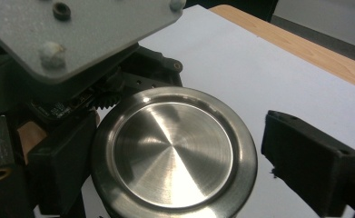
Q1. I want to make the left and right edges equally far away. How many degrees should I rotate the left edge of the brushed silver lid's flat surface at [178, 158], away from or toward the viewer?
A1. turn it away from the viewer by 7 degrees

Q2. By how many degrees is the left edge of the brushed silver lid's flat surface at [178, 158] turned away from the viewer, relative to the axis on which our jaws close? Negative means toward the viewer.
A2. -2

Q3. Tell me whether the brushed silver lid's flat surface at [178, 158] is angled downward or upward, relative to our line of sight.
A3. upward

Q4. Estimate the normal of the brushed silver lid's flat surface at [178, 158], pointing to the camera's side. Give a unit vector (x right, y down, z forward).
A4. [0.12, -0.51, -0.85]

